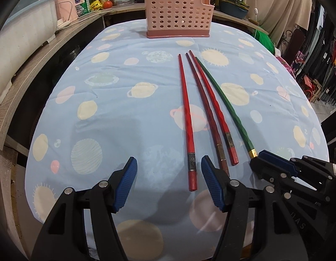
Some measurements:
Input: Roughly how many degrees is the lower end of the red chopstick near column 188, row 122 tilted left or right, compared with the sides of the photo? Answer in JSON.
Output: {"direction": "right", "degrees": 6}
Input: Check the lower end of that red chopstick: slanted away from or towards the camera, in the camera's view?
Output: Towards
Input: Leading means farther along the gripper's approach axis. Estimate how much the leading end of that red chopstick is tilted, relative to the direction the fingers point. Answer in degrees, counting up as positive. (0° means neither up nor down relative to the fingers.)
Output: 44
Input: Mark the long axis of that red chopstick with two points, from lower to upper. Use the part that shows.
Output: column 193, row 191 and column 179, row 54
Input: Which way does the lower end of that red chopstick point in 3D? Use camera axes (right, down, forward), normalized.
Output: x=0.01, y=0.89, z=-0.46
